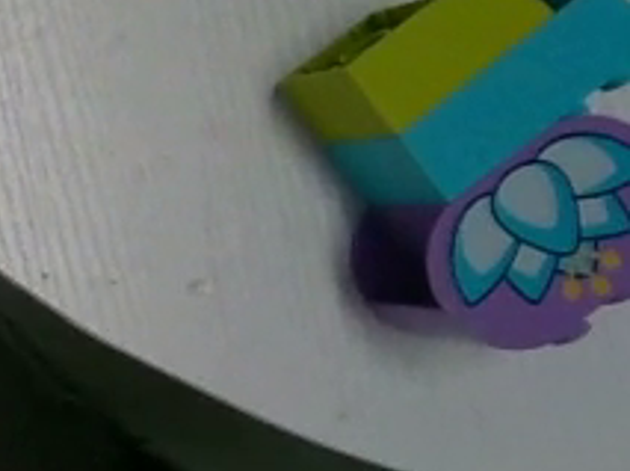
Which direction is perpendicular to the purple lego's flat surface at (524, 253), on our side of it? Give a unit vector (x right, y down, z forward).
(0.48, 0.00, -0.88)
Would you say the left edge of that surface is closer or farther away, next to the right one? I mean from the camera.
Closer.
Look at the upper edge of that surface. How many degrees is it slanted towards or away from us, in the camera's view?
Towards by 1°.
